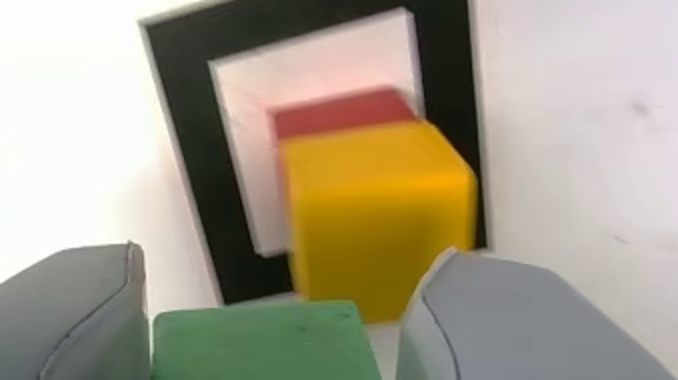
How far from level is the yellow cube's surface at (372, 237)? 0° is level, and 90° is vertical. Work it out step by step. Normal (right, down, forward): x=0.13, y=0.36, z=-0.92
Up: x=0.15, y=0.38, z=-0.91
Result: 1°
